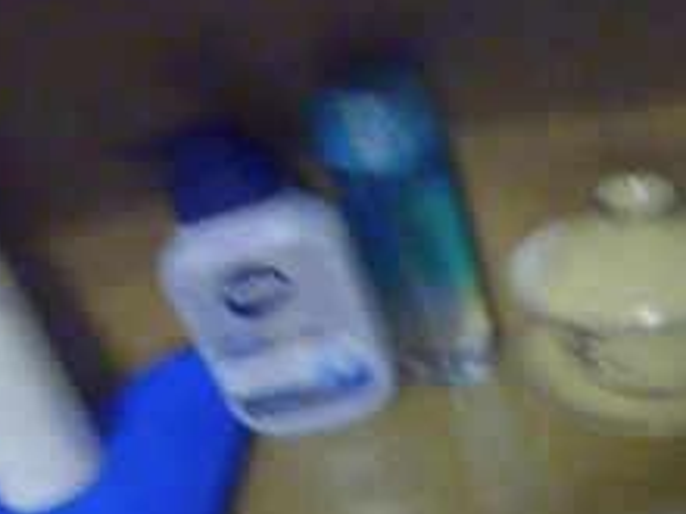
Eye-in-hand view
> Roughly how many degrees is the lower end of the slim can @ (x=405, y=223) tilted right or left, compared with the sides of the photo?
Right by 19°.
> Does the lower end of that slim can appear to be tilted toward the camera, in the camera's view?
No.
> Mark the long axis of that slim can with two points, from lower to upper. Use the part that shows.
(x=459, y=385) and (x=351, y=66)
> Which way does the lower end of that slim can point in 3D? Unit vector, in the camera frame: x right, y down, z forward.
x=0.29, y=0.82, z=0.49
